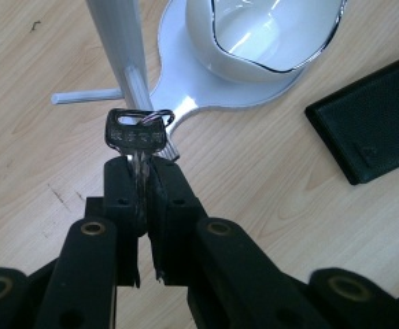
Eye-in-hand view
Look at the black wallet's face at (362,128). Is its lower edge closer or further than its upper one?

closer

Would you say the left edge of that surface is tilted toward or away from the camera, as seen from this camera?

toward

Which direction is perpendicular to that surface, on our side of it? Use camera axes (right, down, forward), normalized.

x=0.17, y=-0.08, z=-0.98

